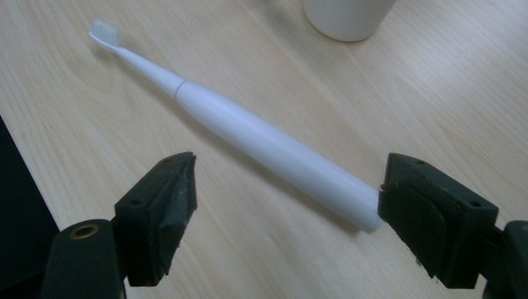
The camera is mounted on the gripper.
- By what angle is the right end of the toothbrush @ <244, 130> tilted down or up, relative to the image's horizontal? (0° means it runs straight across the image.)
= down by 32°
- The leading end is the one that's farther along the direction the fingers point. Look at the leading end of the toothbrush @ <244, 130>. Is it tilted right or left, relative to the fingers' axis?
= left
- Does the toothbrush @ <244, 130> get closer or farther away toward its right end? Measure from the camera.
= closer
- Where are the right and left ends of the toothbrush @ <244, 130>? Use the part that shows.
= <383, 219> and <87, 31>
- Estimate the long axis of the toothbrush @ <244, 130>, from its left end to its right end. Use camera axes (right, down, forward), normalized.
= [0.83, 0.53, -0.14]
